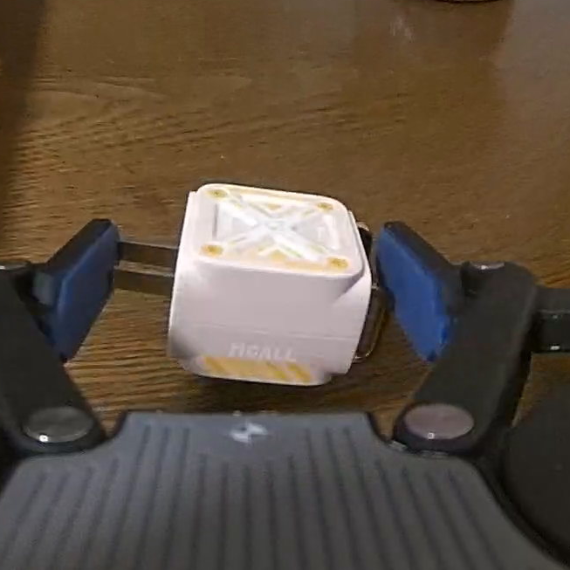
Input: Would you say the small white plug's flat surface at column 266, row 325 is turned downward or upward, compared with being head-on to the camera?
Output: downward
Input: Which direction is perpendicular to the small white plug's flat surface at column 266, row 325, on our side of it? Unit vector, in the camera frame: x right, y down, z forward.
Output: (-0.01, 0.43, -0.90)
